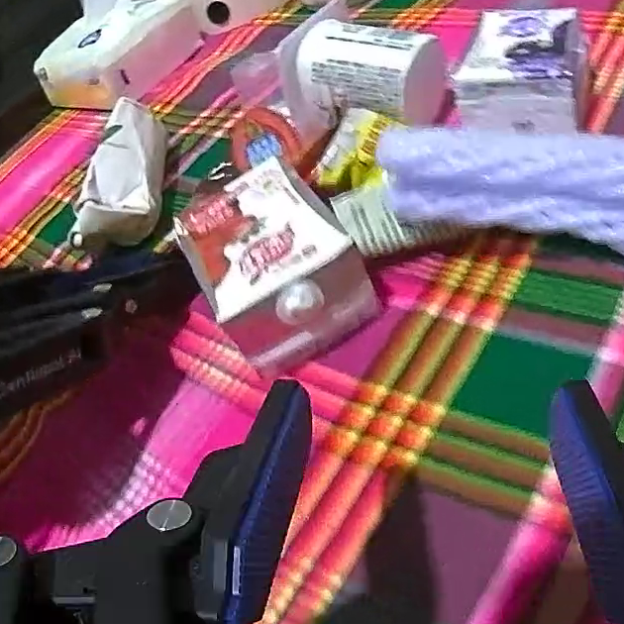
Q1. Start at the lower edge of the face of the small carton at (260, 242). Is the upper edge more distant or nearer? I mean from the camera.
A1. more distant

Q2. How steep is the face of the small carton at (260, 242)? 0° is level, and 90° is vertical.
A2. 3°

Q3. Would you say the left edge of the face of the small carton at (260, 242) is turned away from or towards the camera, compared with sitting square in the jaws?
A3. away from the camera

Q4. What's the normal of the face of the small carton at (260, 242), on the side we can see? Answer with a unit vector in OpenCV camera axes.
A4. [-0.38, -0.64, -0.67]

